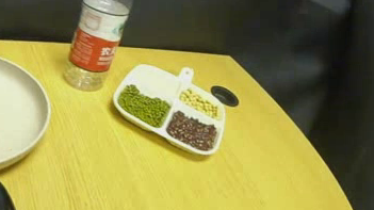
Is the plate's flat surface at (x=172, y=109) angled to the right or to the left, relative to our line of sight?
To the right
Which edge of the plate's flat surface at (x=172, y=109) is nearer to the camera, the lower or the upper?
The lower edge
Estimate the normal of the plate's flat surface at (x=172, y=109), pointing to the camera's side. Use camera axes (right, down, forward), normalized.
(0.43, -0.73, -0.53)
